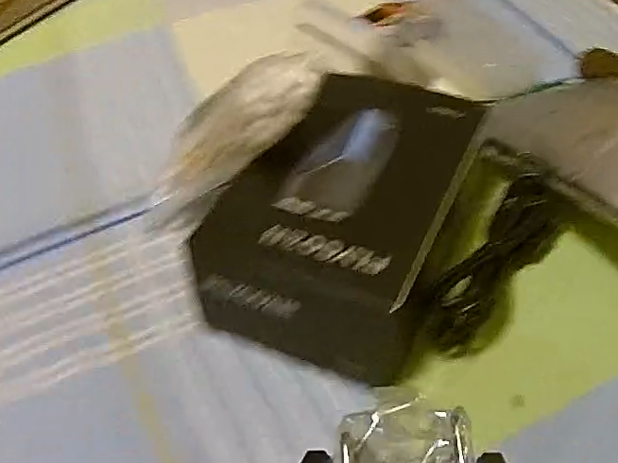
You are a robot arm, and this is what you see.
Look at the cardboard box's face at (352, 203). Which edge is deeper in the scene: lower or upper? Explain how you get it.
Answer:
Normal (right, down, forward): (-0.04, -0.72, -0.69)
Result: The upper edge.
